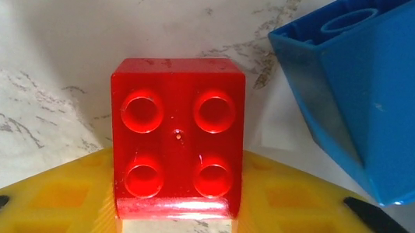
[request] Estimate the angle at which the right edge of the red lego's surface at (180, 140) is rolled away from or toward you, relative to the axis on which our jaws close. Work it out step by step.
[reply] Normal (right, down, forward): x=0.10, y=0.36, z=-0.93
Line between the fingertips: x=1.00, y=-0.01, z=0.09
Result: 1° away
